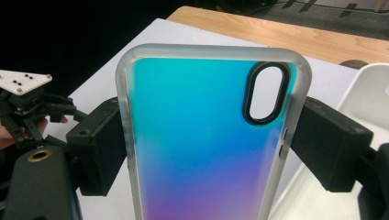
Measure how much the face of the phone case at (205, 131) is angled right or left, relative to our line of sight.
4° right.
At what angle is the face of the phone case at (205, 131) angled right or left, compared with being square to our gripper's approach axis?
0°.
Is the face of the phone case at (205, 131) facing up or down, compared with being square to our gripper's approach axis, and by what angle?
7° down.
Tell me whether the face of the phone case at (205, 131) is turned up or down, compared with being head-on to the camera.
Down.
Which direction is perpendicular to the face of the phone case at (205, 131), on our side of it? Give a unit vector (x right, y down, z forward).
(0.01, 0.42, -0.91)
